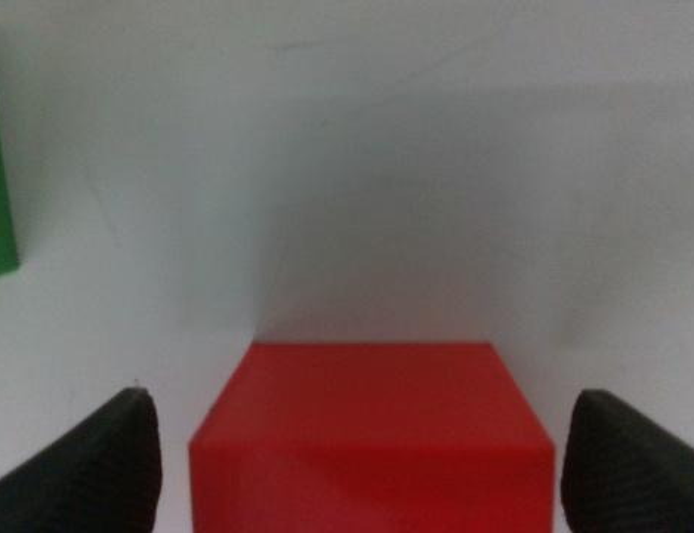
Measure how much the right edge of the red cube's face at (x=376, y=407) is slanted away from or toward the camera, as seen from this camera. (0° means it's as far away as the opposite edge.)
away from the camera by 4°

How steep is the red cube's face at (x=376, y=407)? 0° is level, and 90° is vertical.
87°

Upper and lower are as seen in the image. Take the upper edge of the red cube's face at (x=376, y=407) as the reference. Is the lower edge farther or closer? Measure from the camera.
closer

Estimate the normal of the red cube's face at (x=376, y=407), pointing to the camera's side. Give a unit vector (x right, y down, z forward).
x=0.01, y=-0.98, z=-0.18

